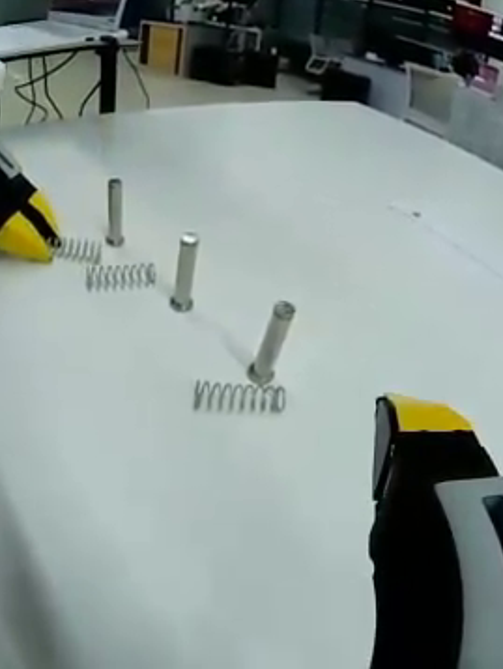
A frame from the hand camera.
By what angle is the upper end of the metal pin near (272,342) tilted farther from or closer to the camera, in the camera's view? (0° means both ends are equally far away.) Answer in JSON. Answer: {"direction": "closer", "degrees": 46}
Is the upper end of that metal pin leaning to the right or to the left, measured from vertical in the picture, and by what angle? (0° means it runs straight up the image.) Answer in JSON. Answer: {"direction": "right", "degrees": 20}
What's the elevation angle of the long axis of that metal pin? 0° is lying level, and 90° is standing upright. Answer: 89 degrees
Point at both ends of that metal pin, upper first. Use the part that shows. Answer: (286,301) and (256,383)
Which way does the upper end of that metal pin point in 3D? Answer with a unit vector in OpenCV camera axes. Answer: (0.20, -0.67, -0.71)
